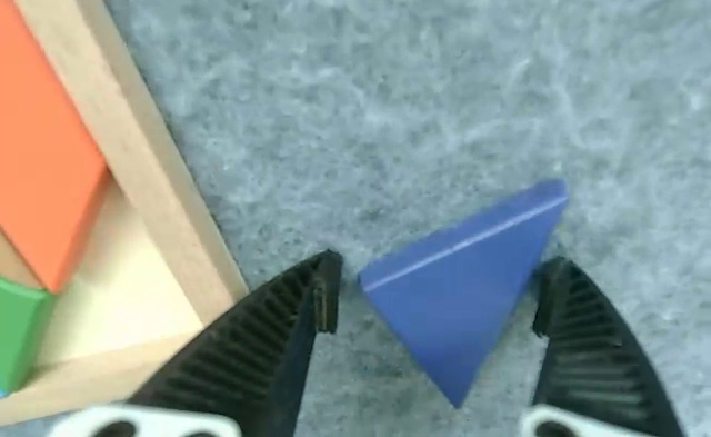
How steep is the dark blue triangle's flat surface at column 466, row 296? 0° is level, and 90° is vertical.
1°.
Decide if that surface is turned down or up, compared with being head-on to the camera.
Down.
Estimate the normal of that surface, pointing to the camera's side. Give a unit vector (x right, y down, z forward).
(0.01, 0.53, -0.85)
